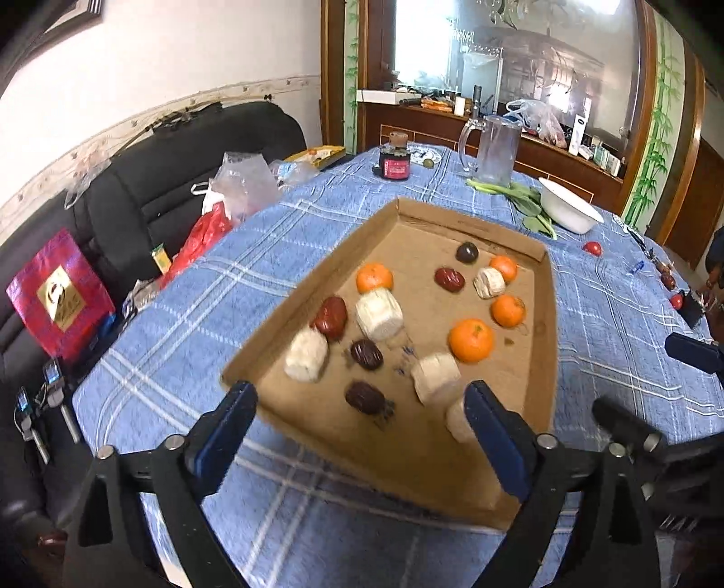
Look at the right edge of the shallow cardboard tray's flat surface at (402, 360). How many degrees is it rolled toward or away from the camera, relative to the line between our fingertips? 1 degree away
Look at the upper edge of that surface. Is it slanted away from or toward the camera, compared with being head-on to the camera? away
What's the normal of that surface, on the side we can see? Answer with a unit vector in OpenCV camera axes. (0.03, -0.72, -0.69)
